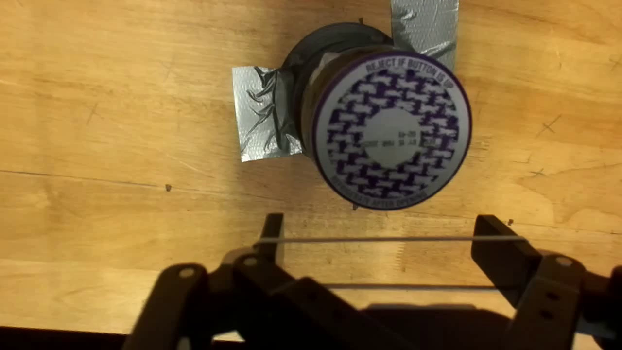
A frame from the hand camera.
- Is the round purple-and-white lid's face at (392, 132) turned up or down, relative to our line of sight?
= Down.
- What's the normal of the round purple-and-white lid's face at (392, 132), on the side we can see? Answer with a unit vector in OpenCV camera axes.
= x=0.05, y=0.30, z=-0.95
